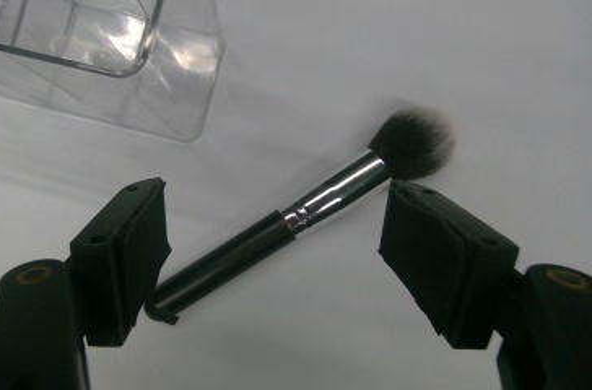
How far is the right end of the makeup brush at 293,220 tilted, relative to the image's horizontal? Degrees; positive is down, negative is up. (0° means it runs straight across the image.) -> -32
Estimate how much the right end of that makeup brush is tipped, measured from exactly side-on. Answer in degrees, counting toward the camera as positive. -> -1
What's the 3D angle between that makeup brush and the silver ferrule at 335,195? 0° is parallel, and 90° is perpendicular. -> 2 degrees.
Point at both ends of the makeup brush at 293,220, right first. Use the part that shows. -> 448,121 and 147,312
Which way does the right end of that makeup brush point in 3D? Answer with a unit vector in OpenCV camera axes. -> x=0.84, y=-0.54, z=0.06
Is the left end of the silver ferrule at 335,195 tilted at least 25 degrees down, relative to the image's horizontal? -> Yes.
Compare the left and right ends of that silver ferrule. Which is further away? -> The right end.
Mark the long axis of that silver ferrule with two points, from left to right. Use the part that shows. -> 288,225 and 384,163
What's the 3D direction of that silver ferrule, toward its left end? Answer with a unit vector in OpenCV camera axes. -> x=-0.83, y=0.55, z=-0.09
